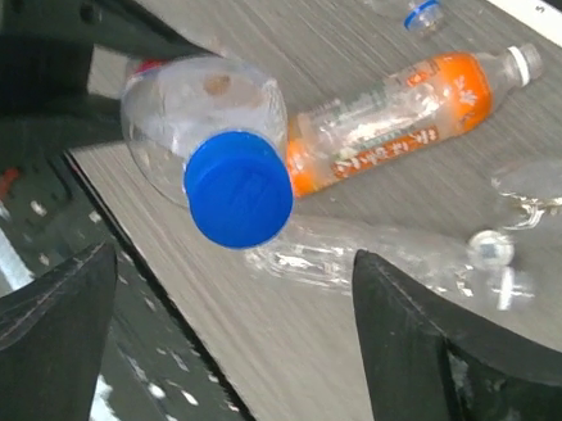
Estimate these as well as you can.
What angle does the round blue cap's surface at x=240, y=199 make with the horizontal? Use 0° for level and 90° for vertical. 27°
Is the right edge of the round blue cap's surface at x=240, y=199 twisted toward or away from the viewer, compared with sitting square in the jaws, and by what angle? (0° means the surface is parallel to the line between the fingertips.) 0°
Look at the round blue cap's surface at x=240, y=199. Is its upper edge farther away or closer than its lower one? Closer
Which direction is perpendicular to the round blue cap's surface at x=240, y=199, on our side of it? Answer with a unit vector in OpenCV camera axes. x=0.06, y=0.25, z=-0.97
